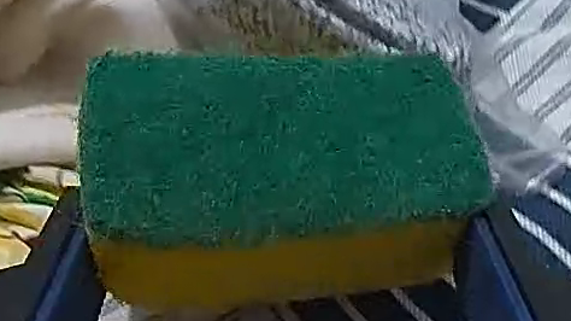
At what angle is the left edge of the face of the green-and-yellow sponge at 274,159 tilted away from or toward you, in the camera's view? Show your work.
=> Normal (right, down, forward): [0.08, -0.53, -0.85]
Result: toward by 4 deg
